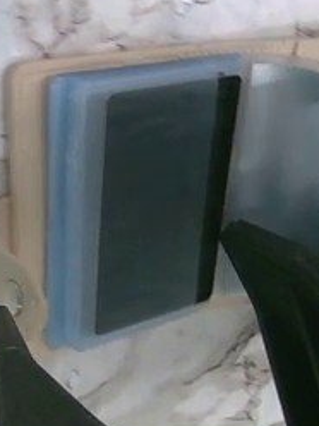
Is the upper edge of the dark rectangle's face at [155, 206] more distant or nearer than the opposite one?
Nearer

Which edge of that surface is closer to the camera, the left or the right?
The left edge

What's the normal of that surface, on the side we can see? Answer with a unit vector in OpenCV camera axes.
x=0.58, y=0.36, z=-0.73

